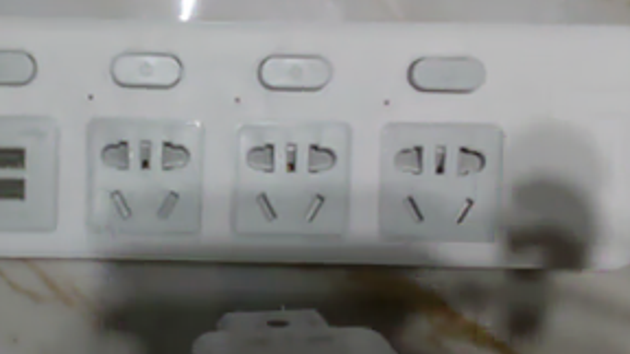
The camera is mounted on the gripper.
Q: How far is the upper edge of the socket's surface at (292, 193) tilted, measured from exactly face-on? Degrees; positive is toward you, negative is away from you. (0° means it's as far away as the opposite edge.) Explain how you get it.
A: Normal (right, down, forward): (0.16, 0.06, -0.99)
Result: 4
